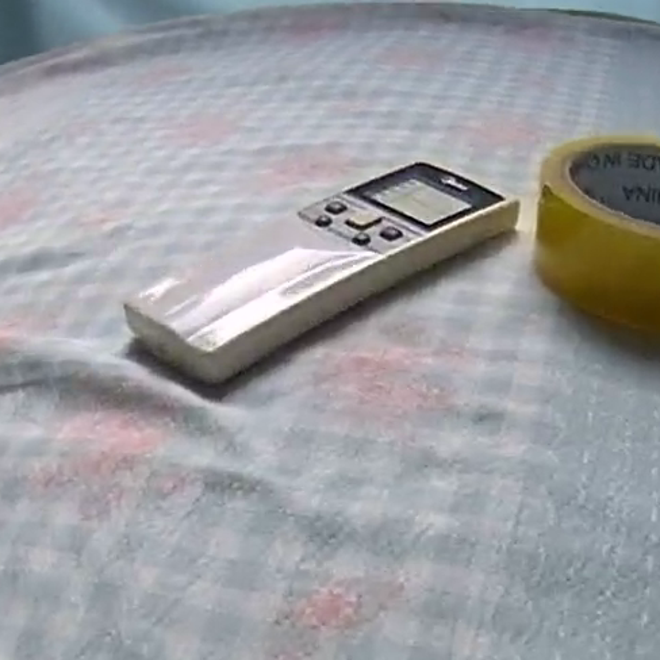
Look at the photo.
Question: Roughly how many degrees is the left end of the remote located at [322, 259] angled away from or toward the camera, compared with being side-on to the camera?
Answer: toward the camera by 34 degrees

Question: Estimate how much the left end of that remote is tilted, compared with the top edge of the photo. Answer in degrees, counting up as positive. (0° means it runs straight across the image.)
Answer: -26

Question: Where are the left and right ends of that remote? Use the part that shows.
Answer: [146, 358] and [508, 180]

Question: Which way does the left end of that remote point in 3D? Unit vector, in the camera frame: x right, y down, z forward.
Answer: x=-0.74, y=0.44, z=-0.50

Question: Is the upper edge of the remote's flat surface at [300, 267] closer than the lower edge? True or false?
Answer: false

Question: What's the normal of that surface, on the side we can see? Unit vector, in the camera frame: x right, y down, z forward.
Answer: x=-0.05, y=-0.79, z=-0.62

